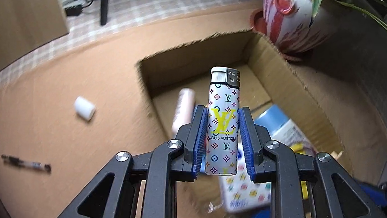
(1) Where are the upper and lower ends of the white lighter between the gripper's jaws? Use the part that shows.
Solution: (225, 66) and (221, 175)
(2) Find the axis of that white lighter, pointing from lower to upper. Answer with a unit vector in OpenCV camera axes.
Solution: x=0.09, y=-0.98, z=0.16
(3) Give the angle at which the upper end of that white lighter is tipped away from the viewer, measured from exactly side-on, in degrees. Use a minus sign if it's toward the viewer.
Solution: 6
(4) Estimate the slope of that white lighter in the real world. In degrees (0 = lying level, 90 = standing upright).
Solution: 13°
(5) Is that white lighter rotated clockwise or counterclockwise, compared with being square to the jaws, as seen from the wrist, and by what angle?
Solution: 3° clockwise
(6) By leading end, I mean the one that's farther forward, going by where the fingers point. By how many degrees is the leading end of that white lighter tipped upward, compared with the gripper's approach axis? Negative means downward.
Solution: 51
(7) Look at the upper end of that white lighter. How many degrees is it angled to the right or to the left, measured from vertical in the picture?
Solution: 2° to the right
